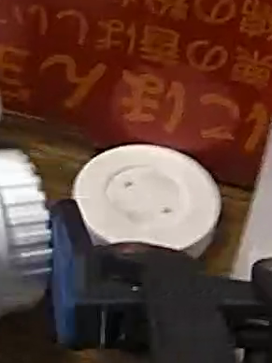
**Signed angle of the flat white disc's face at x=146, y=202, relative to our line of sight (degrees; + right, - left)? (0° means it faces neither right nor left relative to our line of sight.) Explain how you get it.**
Normal (right, down, forward): [0.13, -0.68, -0.72]
Result: 11

